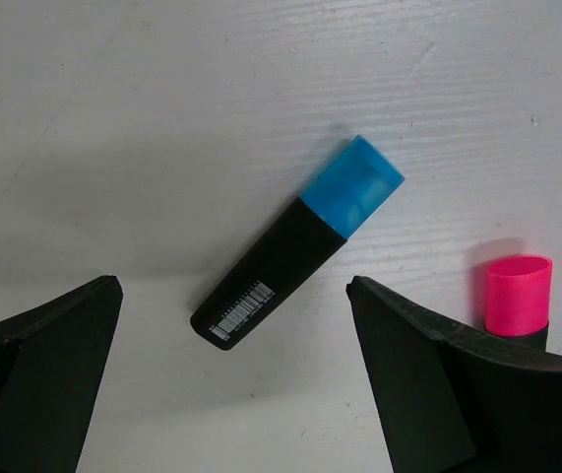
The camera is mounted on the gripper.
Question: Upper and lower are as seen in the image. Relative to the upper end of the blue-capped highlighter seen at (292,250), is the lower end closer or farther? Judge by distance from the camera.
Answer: Farther

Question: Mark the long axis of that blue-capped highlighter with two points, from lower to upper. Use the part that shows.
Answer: (206,341) and (382,154)

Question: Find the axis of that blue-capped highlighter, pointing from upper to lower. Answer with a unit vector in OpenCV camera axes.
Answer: (-0.66, 0.72, 0.21)

